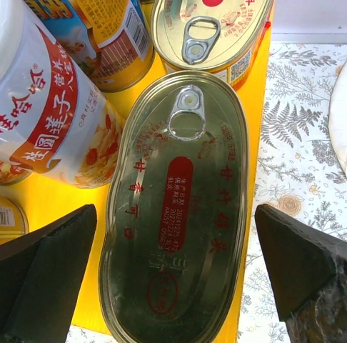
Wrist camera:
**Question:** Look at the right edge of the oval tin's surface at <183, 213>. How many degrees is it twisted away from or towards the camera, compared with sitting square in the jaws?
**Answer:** towards by 11°

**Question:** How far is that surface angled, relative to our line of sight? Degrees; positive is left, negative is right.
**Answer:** 10

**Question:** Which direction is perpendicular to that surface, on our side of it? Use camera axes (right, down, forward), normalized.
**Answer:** x=-0.21, y=-0.25, z=-0.95

